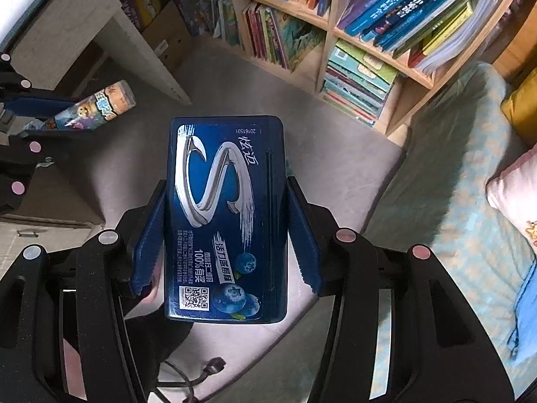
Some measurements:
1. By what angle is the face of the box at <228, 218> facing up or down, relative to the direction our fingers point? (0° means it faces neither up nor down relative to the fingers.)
Up by 38 deg
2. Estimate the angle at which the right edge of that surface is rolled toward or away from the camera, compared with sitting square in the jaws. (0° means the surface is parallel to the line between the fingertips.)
Toward the camera by 2 deg
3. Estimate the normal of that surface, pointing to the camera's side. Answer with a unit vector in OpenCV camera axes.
(0.11, -0.09, -0.99)
